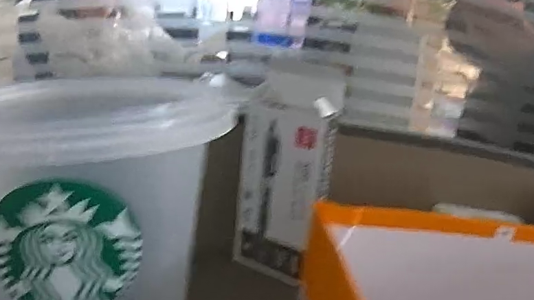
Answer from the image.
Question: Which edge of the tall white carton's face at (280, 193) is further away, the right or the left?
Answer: Left

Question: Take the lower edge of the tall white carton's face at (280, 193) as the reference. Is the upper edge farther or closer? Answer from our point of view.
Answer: Closer

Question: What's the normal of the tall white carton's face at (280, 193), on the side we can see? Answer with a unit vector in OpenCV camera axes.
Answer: [-0.59, 0.16, -0.79]

